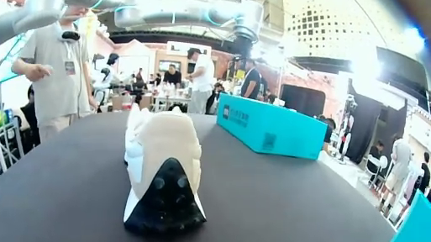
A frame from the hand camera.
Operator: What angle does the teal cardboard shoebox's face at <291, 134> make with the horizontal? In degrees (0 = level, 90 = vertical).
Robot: 90°.
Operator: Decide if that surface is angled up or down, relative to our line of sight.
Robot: Down.
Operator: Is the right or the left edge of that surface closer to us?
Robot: The left edge.
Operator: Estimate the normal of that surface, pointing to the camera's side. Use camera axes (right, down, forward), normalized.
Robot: [0.31, 0.21, -0.93]
